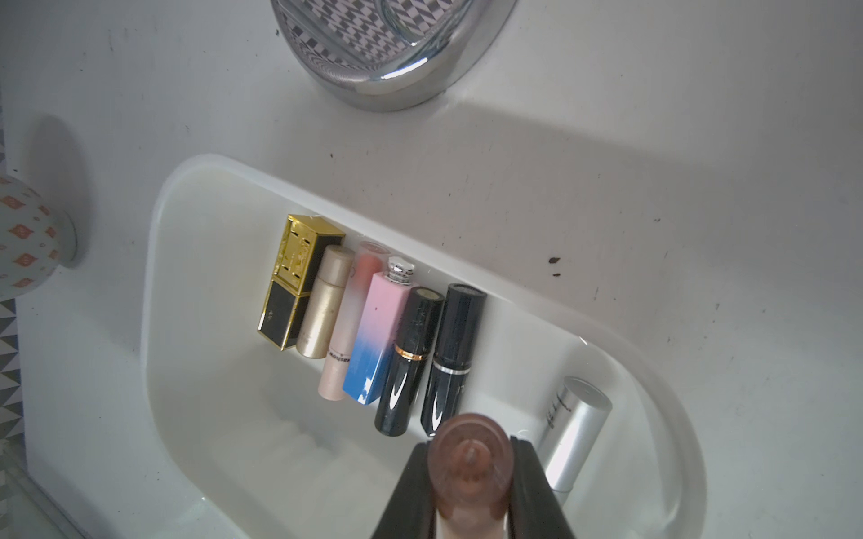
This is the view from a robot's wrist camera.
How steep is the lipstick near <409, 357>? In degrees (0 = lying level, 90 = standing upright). 1 deg
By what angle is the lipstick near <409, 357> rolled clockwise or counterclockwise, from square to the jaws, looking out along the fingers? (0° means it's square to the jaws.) 18 deg clockwise
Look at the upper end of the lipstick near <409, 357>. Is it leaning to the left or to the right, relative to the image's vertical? to the right
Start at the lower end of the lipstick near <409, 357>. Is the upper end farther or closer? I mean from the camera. closer
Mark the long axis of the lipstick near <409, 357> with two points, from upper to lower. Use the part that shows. <428, 288> and <387, 435>
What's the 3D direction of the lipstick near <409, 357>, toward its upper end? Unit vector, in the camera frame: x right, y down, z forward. [0.28, -0.94, -0.21]
